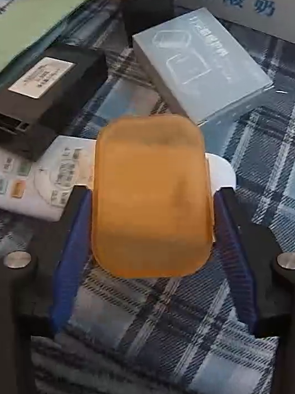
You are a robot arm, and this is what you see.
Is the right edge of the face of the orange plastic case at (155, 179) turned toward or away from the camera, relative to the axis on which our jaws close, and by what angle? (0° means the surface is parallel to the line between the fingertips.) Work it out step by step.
Normal (right, down, forward): (-0.02, -0.41, -0.91)
Line between the fingertips: (1.00, 0.00, 0.00)
Result: 1° toward the camera
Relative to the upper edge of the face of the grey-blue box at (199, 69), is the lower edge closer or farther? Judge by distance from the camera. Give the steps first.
Normal (right, down, forward): (-0.09, -0.29, -0.95)
Result: closer
